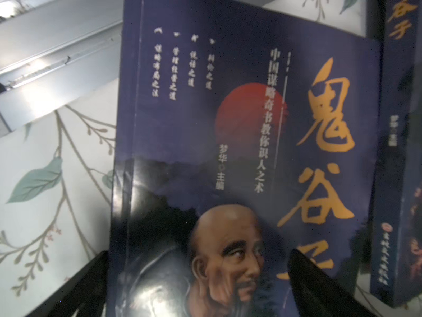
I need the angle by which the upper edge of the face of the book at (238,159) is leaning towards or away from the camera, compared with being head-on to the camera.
Towards by 5°
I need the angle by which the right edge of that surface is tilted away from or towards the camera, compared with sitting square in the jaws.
Away by 9°
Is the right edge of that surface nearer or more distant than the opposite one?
More distant
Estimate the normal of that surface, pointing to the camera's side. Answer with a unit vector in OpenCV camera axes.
(0.23, 0.07, -0.97)
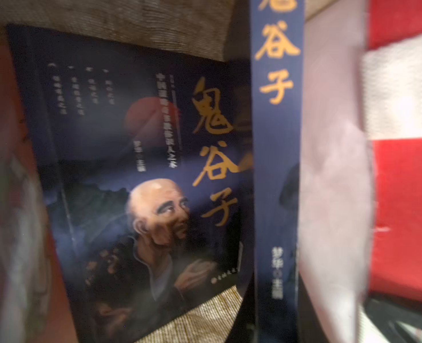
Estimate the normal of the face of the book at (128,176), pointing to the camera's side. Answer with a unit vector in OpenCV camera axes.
(0.22, 0.11, -0.97)
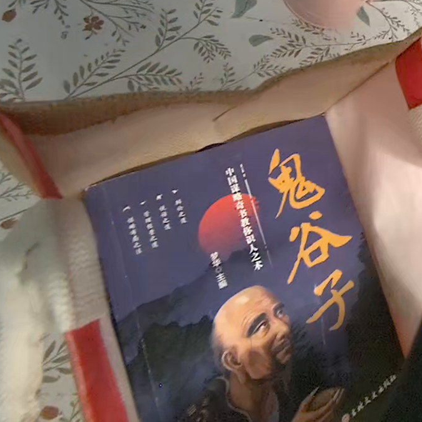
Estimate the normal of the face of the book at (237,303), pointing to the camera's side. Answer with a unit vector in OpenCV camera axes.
(0.03, -0.01, -1.00)
